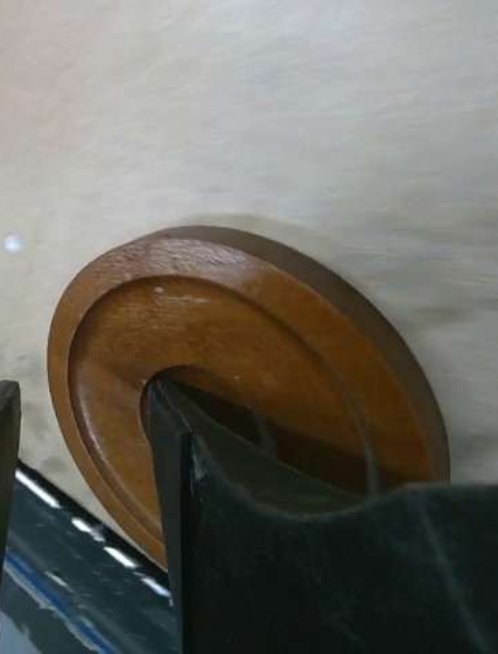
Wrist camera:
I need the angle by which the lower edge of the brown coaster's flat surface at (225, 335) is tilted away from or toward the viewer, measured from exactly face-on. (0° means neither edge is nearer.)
Away by 22°.
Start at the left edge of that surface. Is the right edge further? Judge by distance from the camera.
No.
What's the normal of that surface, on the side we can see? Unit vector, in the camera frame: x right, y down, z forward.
[-0.46, 0.32, -0.83]
